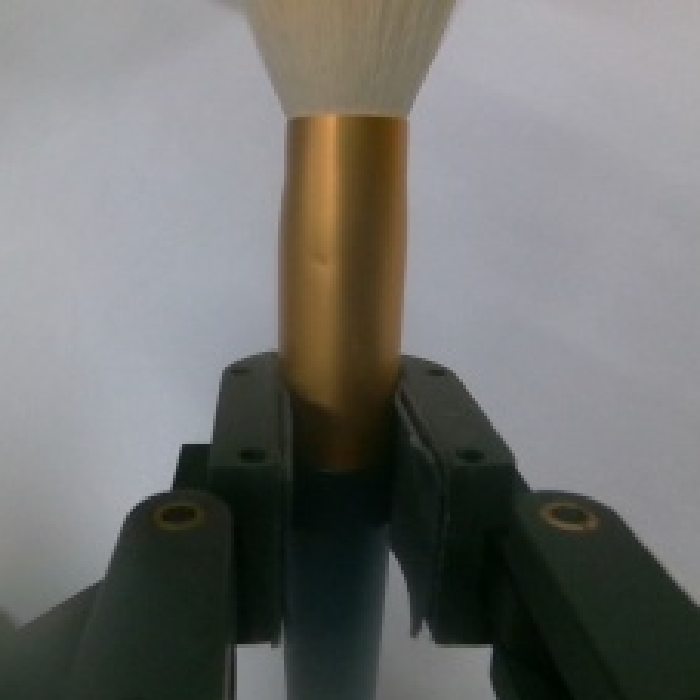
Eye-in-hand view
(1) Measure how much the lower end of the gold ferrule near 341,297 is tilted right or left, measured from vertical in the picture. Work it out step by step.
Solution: Ends: lower 338,470; upper 344,115
Result: 1 degree left.
